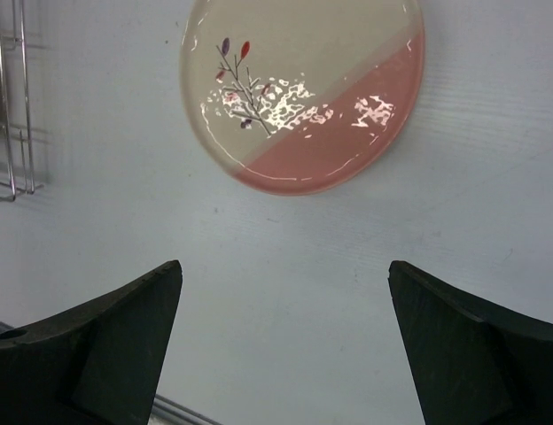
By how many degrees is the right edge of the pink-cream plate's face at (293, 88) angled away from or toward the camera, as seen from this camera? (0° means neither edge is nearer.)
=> Toward by 21°.
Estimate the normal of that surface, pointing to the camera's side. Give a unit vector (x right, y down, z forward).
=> (-0.39, 0.08, -0.92)
